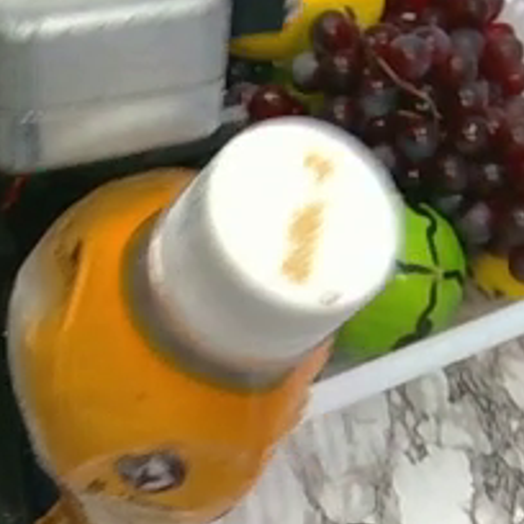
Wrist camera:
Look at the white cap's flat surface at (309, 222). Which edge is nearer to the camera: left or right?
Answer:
The left edge.
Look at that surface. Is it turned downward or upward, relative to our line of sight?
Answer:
Upward.
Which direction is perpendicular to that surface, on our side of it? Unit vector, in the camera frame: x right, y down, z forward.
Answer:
(0.40, -0.30, -0.87)
